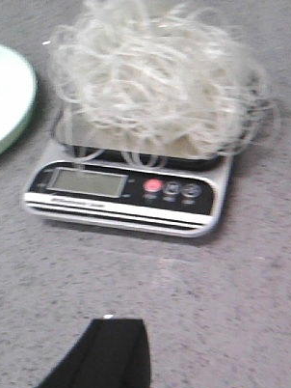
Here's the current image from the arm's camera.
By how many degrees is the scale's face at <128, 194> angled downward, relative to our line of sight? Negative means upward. -37
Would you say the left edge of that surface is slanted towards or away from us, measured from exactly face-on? away
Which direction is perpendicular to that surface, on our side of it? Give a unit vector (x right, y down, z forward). x=-0.18, y=-0.59, z=-0.78
